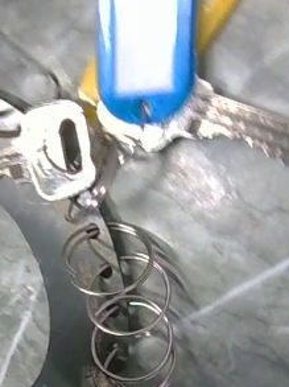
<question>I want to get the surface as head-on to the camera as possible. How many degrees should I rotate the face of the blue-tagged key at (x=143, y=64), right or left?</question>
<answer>turn it 20 deg right</answer>
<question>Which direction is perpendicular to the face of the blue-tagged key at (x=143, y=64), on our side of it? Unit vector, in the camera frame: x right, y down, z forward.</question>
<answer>(-0.34, 0.15, -0.93)</answer>
